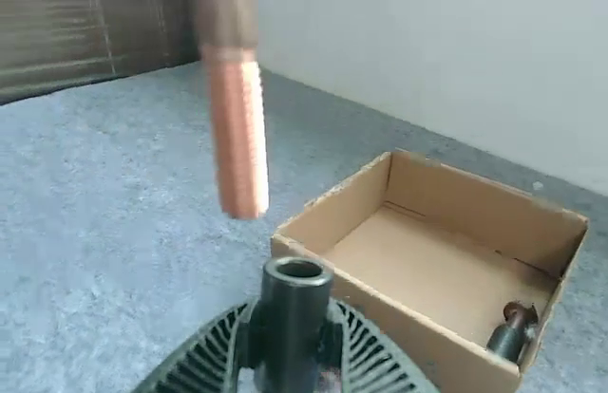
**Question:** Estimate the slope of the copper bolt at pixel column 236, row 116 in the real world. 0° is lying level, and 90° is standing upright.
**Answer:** 81 degrees

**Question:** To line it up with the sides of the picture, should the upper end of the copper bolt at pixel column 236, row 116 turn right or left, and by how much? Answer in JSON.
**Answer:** {"turn": "right", "degrees": 5}

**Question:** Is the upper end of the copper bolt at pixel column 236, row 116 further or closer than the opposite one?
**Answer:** closer

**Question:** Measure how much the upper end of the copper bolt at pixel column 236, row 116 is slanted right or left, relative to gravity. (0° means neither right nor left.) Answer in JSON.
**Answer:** {"direction": "none", "degrees": 0}

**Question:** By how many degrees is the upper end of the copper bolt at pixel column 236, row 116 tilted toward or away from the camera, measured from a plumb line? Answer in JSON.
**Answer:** {"direction": "away", "degrees": 9}

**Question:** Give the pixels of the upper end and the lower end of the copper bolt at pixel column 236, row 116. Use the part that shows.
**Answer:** column 227, row 0 and column 245, row 218

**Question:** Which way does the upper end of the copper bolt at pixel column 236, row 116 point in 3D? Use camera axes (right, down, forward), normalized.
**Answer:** (-0.01, -0.92, -0.39)

